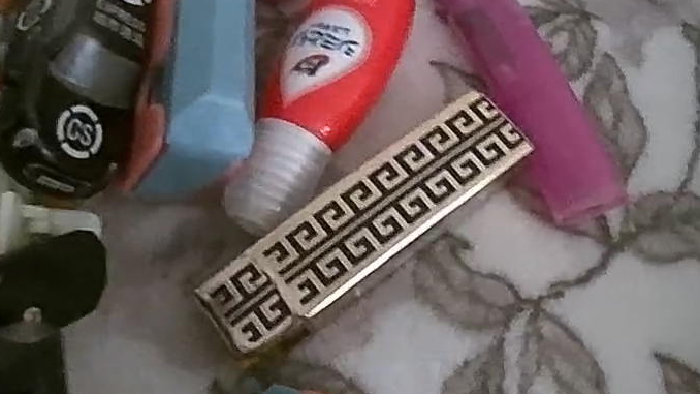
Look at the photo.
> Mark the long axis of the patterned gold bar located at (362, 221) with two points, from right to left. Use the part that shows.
(508, 109) and (219, 337)
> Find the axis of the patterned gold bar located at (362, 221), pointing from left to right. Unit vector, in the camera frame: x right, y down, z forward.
(0.77, -0.61, 0.20)
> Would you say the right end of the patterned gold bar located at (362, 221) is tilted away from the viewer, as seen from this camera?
yes
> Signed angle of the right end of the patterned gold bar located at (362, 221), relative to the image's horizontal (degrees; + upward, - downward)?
38
